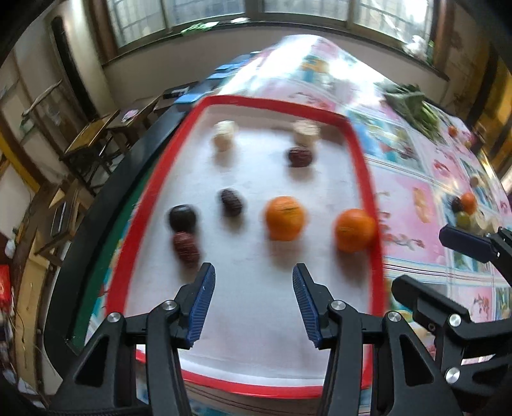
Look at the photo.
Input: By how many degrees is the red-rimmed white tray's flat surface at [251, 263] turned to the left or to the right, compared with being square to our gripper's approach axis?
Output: to the left by 1 degree
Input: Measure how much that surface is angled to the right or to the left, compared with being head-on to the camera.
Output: 0 degrees
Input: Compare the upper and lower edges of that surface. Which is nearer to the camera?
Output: the lower edge
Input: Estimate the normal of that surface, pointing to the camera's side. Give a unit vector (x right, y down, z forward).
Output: x=0.01, y=-0.52, z=-0.86
